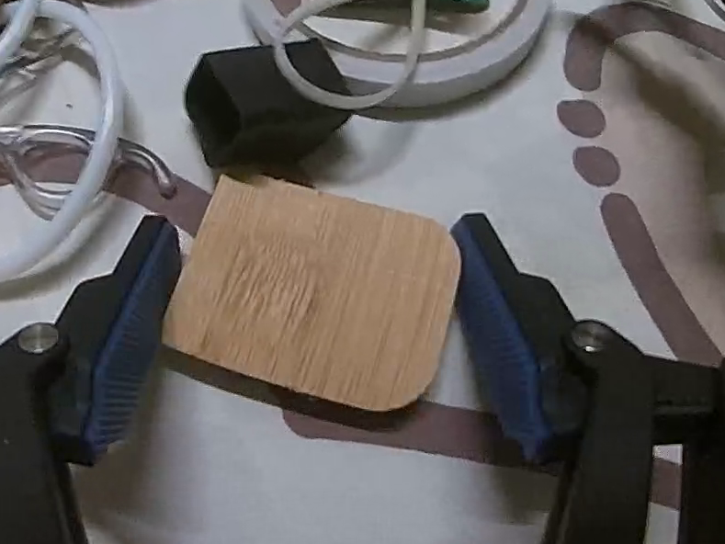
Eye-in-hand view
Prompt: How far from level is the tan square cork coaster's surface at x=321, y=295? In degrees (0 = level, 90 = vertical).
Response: 0 degrees

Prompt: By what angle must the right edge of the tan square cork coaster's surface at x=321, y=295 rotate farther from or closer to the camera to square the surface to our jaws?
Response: turn it 2 degrees farther from the camera

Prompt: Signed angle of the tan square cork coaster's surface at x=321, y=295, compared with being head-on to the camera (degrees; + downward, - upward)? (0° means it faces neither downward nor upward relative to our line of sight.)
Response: -10

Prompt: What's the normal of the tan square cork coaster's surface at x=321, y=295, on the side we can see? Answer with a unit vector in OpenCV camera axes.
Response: (0.07, -0.21, -0.97)

